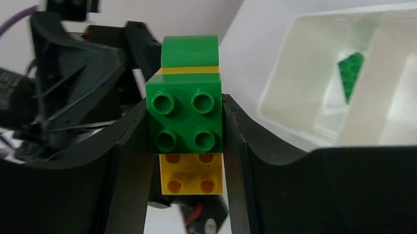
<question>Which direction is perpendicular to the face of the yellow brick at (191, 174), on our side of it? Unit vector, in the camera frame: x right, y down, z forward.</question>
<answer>[-0.01, 0.33, -0.94]</answer>
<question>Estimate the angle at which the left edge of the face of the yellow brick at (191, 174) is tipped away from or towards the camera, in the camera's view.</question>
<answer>Away by 4°</answer>
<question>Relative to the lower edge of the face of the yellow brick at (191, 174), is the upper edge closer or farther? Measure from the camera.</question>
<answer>Closer</answer>
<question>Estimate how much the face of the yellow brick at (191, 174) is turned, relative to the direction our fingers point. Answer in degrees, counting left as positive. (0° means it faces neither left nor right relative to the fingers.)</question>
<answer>2</answer>
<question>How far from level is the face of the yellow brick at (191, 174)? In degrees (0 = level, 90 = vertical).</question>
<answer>69°</answer>
